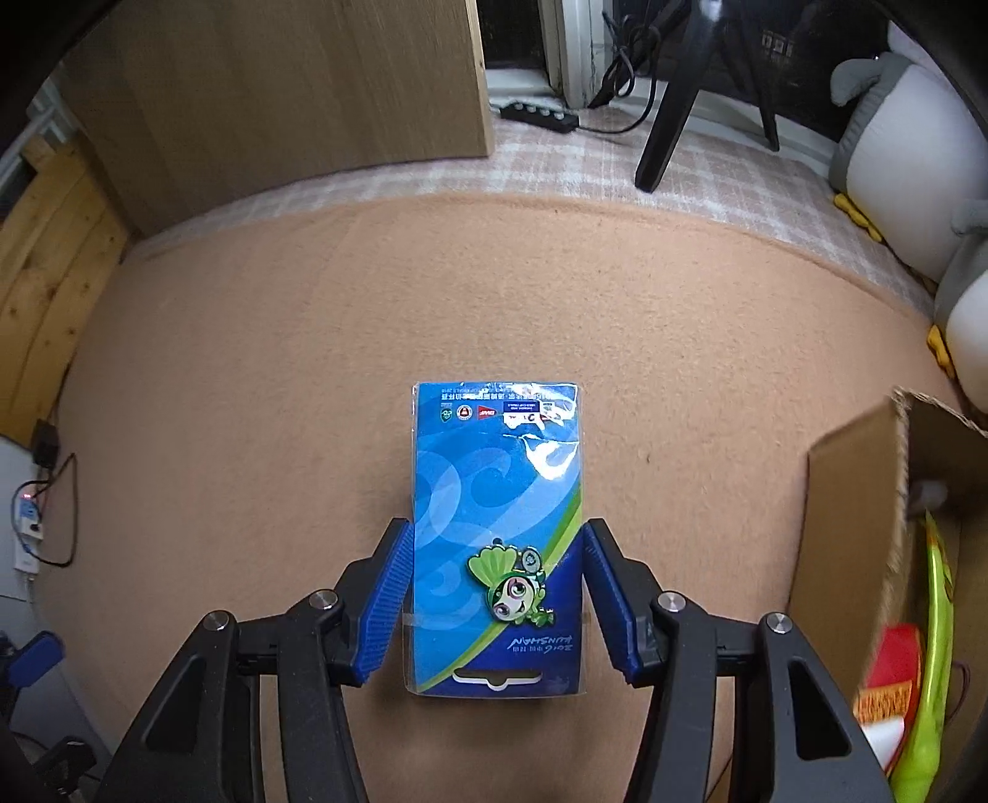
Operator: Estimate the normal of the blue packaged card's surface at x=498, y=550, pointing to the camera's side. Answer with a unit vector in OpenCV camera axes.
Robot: x=-0.02, y=-0.35, z=-0.94
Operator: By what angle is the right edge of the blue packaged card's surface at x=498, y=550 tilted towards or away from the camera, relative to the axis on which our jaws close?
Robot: towards by 1°
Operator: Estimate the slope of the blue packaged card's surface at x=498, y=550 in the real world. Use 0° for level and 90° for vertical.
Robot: 7°
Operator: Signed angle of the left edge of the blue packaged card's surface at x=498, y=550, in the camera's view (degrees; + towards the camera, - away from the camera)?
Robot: 0
